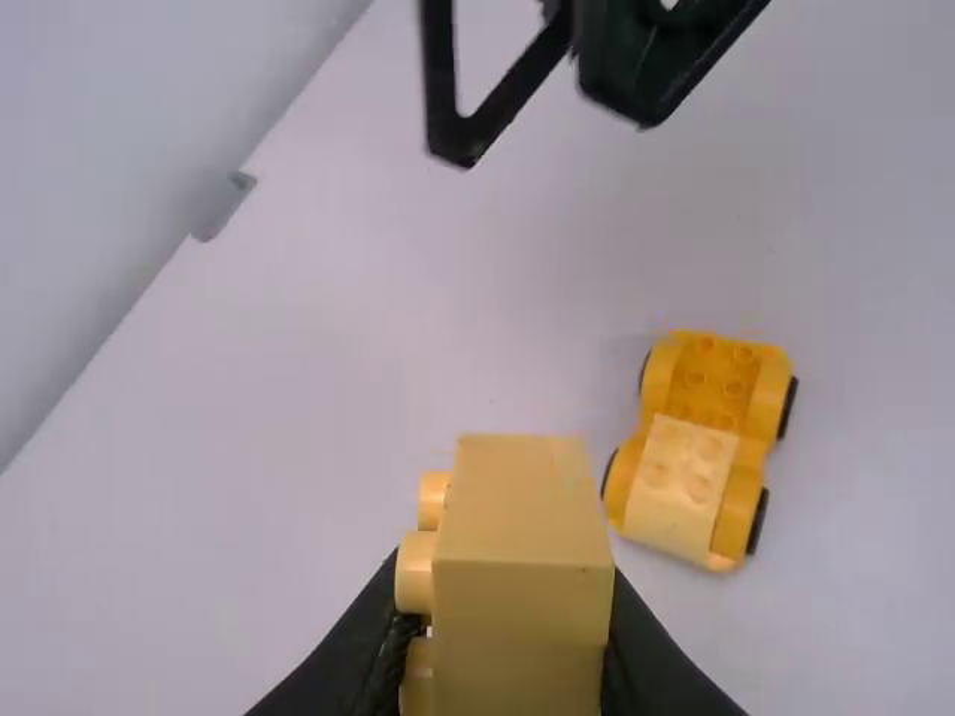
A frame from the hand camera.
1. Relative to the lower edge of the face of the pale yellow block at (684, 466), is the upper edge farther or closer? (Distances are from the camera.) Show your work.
Normal (right, down, forward): [-0.34, -0.38, -0.86]
Result: Farther.
